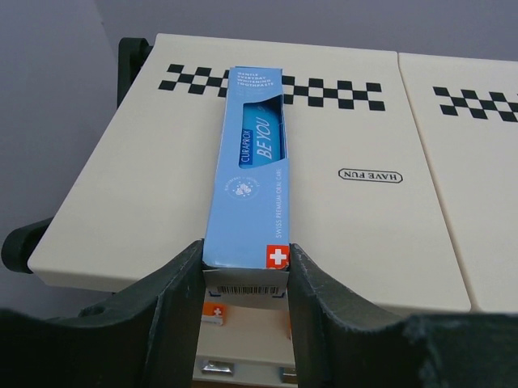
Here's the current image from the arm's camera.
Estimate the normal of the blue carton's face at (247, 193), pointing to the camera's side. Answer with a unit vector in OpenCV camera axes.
(0.02, -0.64, -0.77)

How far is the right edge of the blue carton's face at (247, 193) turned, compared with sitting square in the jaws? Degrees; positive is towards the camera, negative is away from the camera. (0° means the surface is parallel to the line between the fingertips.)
-1

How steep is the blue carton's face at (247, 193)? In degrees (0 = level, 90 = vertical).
3 degrees

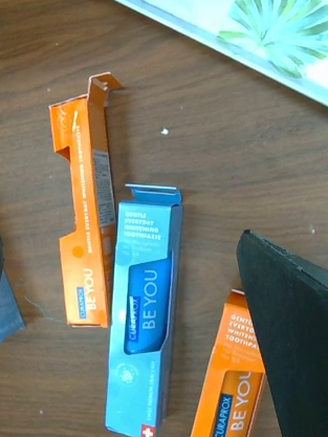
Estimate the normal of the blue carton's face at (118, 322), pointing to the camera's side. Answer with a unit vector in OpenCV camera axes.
(-0.24, 0.07, -0.97)

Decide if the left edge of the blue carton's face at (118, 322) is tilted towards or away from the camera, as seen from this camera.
away

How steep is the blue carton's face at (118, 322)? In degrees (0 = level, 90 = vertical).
1 degree

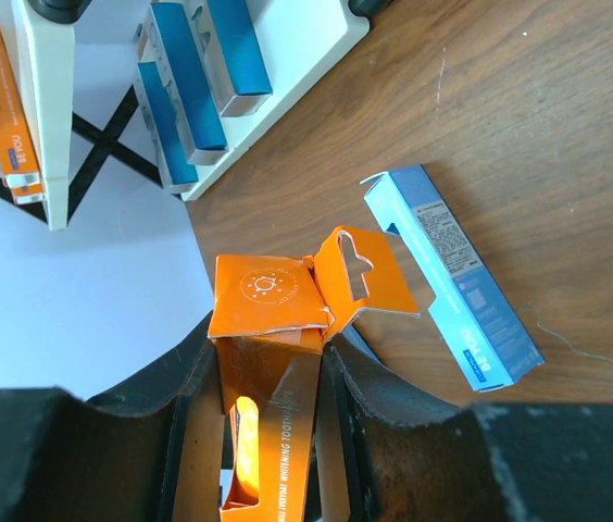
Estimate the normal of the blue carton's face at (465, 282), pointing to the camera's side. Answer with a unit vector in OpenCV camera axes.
(0.38, -0.41, -0.83)

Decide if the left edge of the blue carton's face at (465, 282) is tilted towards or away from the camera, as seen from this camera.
towards

